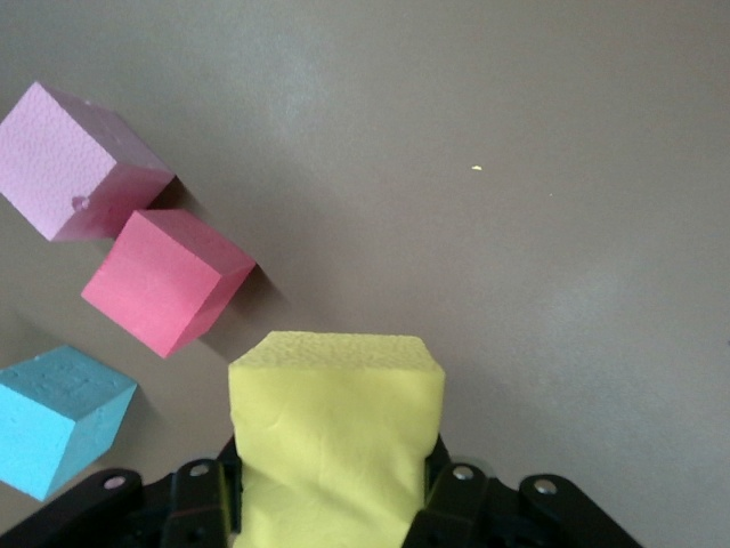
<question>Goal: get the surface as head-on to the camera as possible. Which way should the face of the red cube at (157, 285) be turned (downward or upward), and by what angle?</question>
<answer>Turn it up by 10 degrees</answer>
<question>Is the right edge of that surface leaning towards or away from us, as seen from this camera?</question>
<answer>Towards</answer>
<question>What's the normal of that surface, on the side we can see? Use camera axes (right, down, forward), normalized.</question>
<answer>x=-0.09, y=0.12, z=-0.99</answer>
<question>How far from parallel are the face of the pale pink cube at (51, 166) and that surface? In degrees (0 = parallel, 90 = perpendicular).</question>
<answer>2 degrees</answer>
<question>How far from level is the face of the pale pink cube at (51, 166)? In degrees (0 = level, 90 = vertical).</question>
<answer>2 degrees</answer>
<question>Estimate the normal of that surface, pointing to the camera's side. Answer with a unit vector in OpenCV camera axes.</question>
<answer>x=-0.06, y=0.13, z=-0.99</answer>
